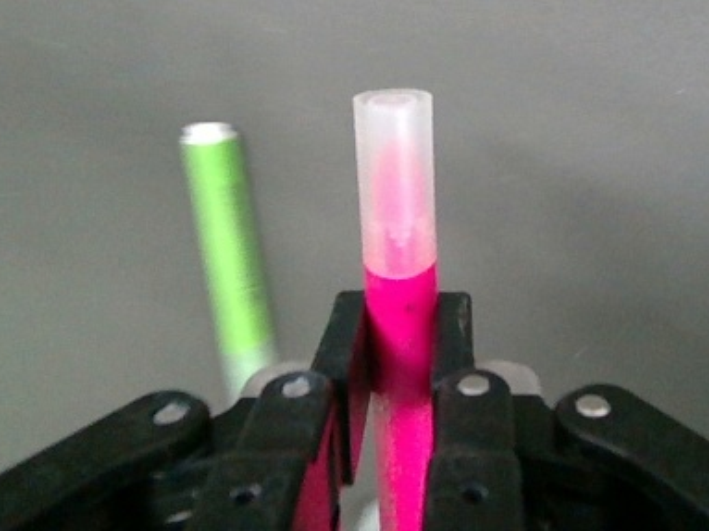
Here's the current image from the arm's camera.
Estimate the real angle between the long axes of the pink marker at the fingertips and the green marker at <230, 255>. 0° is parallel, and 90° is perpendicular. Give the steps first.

Ends: upper <395, 89>; lower <407, 530>
Axis, lower to upper (right, down, forward): (-0.05, -0.90, -0.43)
Other ends: upper <208, 121>; lower <253, 397>
Other axis, lower to upper: (-0.12, -0.90, -0.43)
Result: 4 degrees

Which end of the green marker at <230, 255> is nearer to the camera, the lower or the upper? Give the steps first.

Ends: lower <253, 397>; upper <208, 121>
Axis, upper to lower (right, down, forward): (0.12, 0.90, 0.43)
Result: upper

